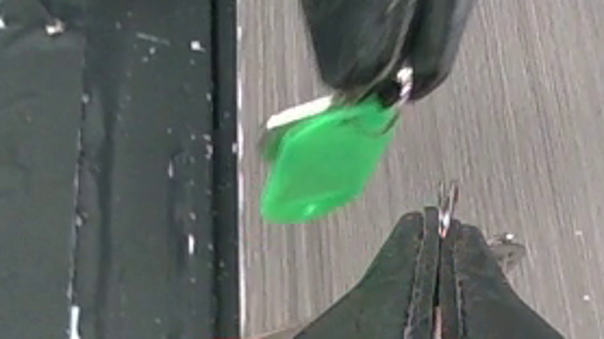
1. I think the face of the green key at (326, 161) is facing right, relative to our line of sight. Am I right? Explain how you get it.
Normal (right, down, forward): x=0.09, y=0.78, z=-0.62
Result: Yes.
